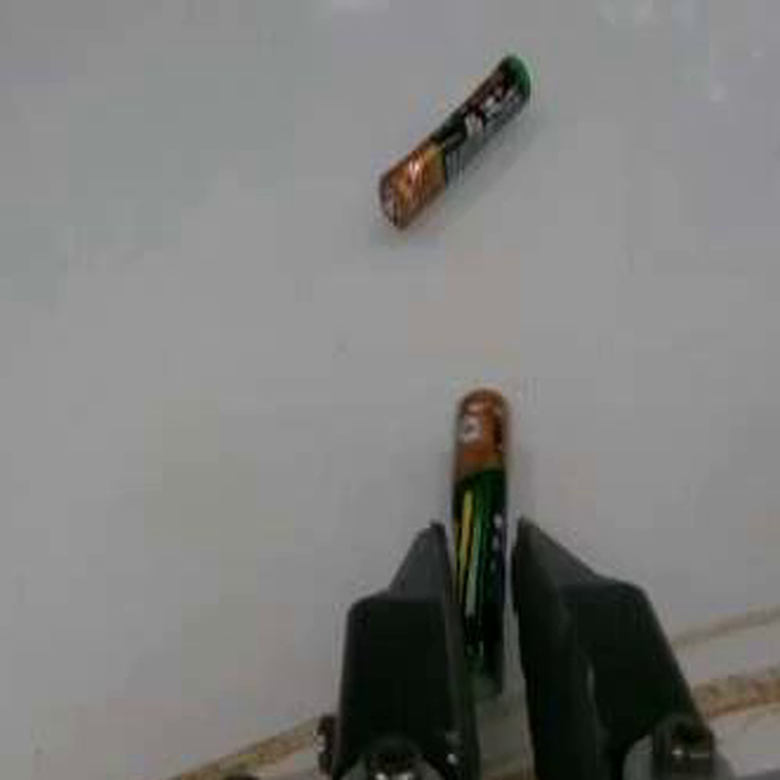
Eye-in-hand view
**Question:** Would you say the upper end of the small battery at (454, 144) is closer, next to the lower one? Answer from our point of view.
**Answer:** nope

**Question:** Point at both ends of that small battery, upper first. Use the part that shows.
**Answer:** (526, 69) and (385, 214)

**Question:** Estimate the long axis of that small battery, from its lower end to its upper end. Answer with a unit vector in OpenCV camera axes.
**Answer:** (0.72, -0.60, 0.35)

